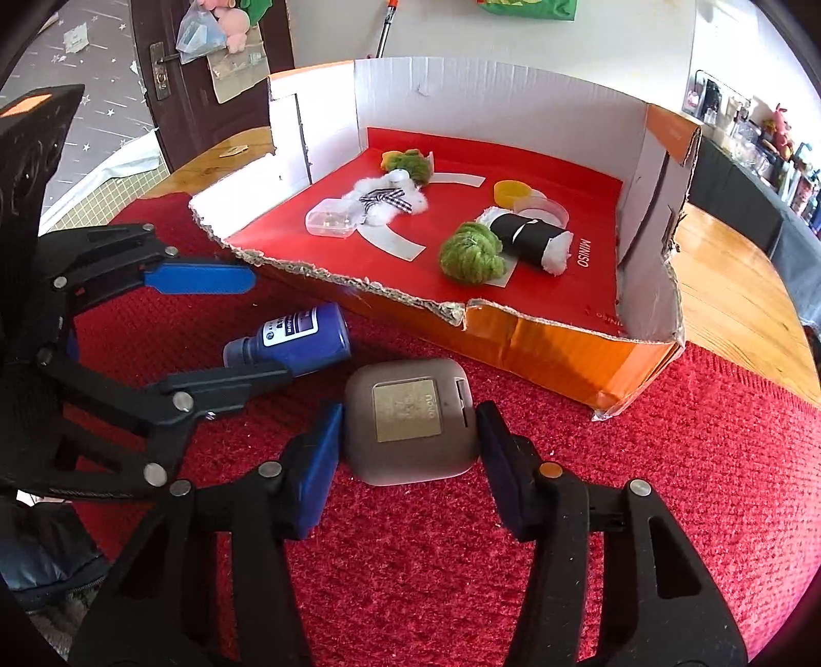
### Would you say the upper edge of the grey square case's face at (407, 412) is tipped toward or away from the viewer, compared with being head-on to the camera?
Away.

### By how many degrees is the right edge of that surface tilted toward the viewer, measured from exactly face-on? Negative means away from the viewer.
3

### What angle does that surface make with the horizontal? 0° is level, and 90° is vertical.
1 deg.

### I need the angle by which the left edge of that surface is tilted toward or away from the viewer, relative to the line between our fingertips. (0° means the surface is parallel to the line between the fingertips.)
3 deg away.

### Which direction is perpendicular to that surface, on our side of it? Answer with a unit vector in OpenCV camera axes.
x=-0.05, y=-0.58, z=-0.81

